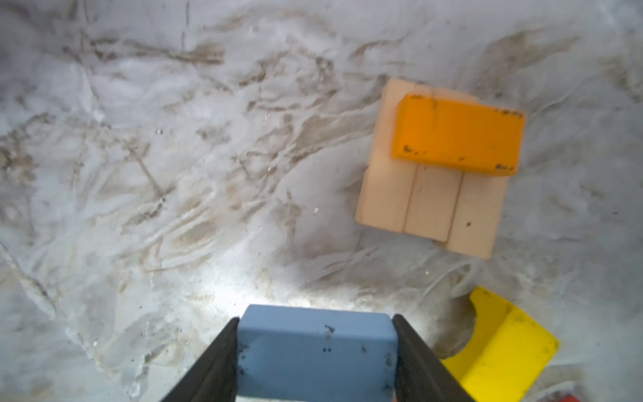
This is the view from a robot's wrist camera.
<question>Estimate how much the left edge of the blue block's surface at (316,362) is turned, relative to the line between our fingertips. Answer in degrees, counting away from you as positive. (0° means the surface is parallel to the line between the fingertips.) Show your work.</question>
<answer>Normal (right, down, forward): (0.02, 0.03, -1.00)
Line between the fingertips: (1.00, 0.00, 0.03)
Result: 1</answer>
